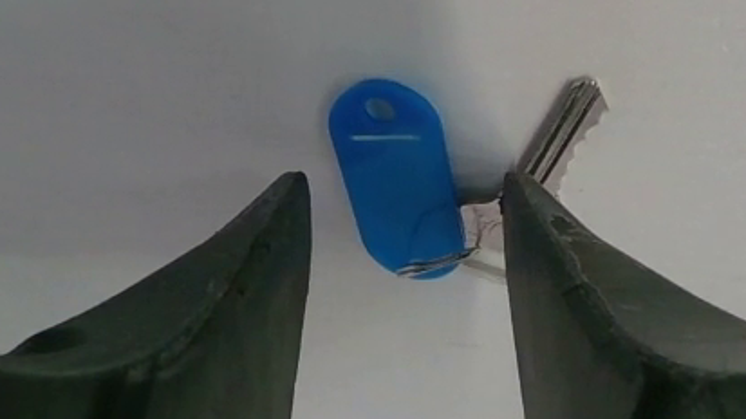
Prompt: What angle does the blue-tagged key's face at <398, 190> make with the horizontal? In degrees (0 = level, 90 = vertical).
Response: 1 deg

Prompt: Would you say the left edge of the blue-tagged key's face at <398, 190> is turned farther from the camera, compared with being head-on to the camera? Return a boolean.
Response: True

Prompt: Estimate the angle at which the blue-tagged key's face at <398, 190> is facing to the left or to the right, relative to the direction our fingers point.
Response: 7 deg left

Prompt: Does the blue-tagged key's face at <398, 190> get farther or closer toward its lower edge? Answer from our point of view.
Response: Farther

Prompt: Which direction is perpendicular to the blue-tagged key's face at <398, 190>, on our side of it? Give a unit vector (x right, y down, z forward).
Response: x=-0.16, y=0.66, z=-0.73

